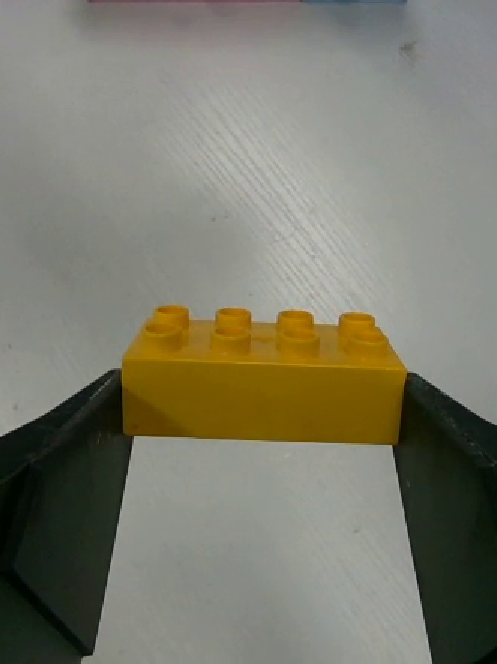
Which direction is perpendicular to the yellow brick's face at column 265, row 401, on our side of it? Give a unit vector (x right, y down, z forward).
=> (0.00, 0.29, -0.96)
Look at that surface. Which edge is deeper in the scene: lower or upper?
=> lower
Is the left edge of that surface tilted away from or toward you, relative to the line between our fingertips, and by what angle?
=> 2° toward
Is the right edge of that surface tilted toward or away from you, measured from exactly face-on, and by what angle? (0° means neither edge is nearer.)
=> 1° away
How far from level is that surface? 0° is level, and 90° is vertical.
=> 30°
